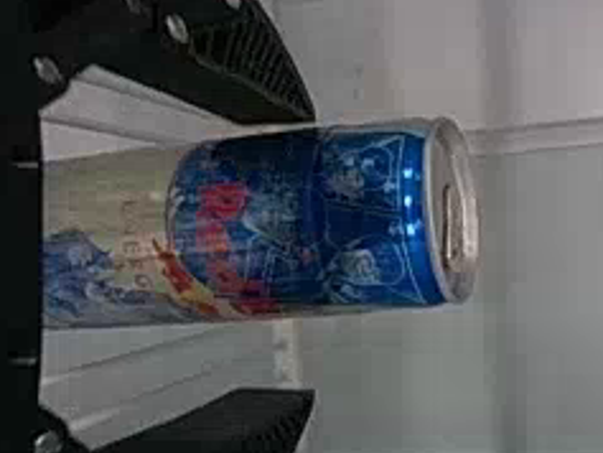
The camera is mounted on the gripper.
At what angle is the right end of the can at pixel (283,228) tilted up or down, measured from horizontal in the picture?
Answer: 7° up
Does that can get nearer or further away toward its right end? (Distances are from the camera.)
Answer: nearer
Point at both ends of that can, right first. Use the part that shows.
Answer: (477,205) and (32,257)
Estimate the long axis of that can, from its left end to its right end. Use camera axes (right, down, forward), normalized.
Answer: [0.87, -0.11, -0.48]
